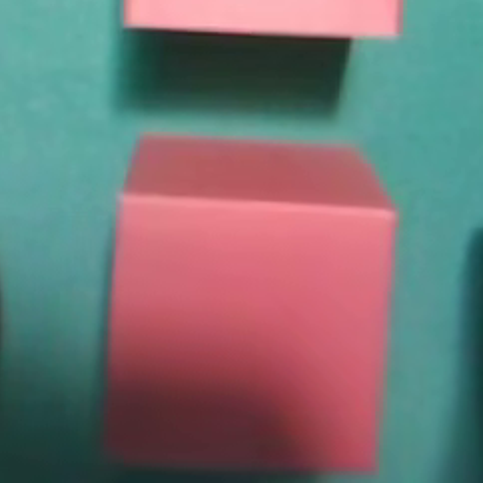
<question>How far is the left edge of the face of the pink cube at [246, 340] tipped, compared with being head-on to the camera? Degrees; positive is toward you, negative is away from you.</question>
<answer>3</answer>
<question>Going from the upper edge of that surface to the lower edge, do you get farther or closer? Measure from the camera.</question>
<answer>Farther.</answer>
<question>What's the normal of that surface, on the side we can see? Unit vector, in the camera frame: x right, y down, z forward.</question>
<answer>(0.04, 0.30, -0.95)</answer>
